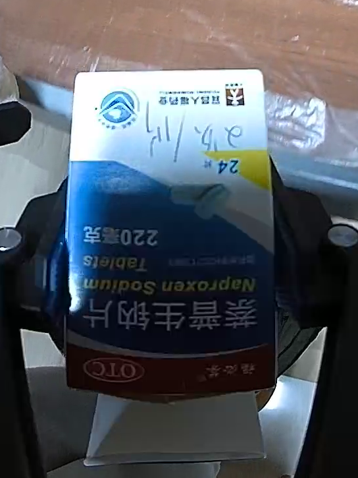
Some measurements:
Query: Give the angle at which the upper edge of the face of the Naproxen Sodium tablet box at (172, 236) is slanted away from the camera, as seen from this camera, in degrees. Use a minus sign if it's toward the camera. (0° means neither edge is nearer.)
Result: 4
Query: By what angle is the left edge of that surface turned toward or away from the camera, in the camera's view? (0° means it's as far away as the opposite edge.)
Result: 4° away
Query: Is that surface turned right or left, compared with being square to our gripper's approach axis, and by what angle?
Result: 5° left
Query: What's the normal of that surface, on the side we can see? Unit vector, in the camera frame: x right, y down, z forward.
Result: [-0.05, -0.06, -1.00]
